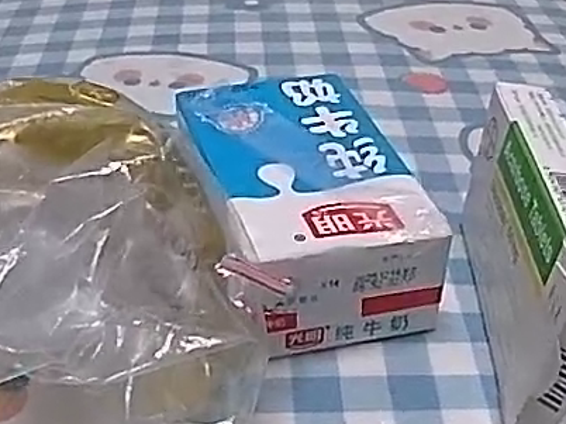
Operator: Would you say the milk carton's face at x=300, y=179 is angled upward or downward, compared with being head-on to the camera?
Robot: Up
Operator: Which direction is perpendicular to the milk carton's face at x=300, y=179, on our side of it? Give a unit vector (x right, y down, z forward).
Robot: [0.01, -0.81, -0.59]
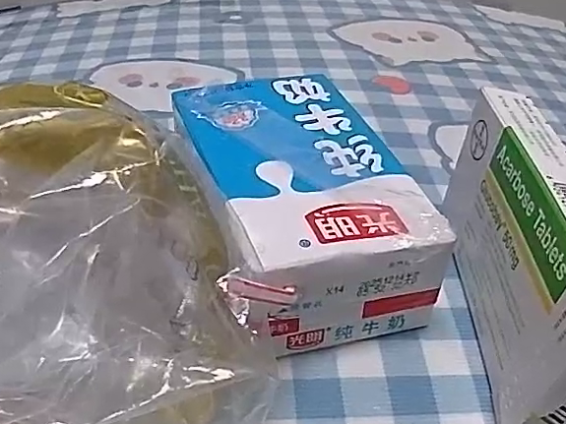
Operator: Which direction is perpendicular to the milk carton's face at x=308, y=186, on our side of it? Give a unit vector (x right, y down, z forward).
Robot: [0.05, -0.77, -0.63]
